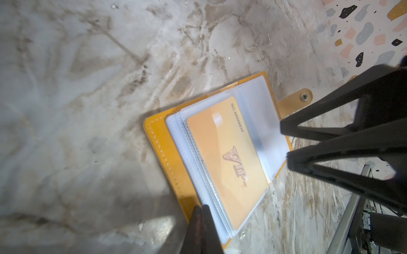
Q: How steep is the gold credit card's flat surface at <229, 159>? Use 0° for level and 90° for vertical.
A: 1 deg
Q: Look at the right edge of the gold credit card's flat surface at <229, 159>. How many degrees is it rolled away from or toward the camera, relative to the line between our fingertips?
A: 33 deg away
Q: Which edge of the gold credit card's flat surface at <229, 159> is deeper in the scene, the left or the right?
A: right
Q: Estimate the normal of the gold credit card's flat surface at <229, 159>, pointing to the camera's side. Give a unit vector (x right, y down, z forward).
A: [0.58, -0.18, -0.80]
